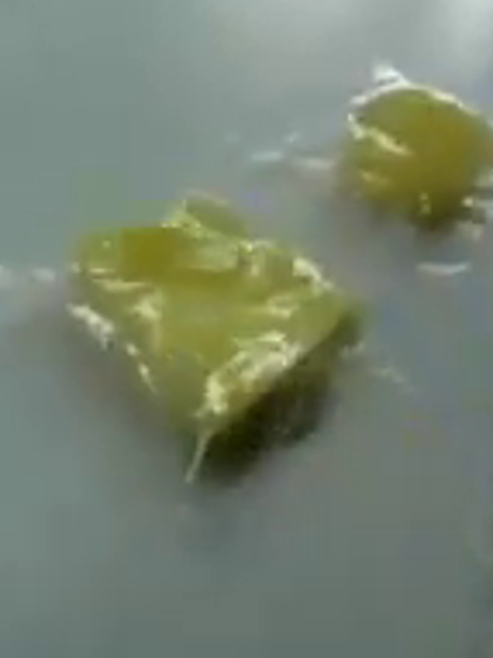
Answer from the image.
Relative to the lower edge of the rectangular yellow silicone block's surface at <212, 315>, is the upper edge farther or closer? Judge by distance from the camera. Farther.
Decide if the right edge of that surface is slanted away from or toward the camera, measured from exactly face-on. Away from the camera.
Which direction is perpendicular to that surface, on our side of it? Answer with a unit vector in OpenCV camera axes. [0.26, -0.60, -0.76]
